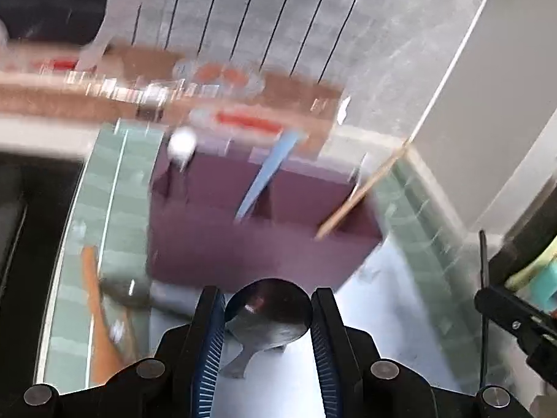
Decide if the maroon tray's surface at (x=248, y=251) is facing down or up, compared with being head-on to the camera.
Down
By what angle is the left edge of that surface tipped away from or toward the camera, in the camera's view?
1 degree toward the camera
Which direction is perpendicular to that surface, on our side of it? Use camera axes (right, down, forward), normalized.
[0.06, 0.72, -0.69]
